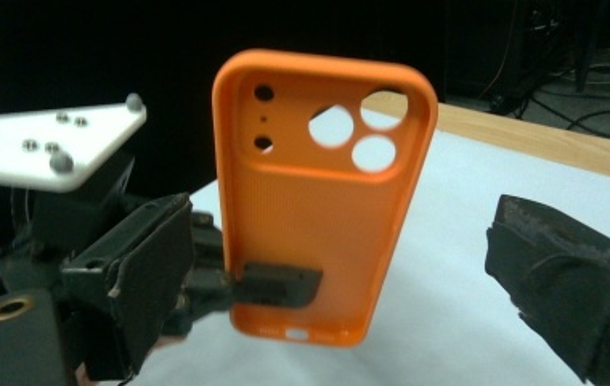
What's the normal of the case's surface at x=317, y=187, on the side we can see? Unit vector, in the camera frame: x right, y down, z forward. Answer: (-0.08, 0.58, -0.81)
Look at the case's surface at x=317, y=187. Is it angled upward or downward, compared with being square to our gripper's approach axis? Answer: Downward.
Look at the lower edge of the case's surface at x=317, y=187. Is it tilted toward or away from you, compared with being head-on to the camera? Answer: Away from me.
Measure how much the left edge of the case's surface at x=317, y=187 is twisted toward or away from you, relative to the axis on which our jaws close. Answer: Away from me by 5 degrees.
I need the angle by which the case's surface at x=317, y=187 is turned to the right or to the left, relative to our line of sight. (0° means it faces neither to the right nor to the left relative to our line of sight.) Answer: To the left by 4 degrees.
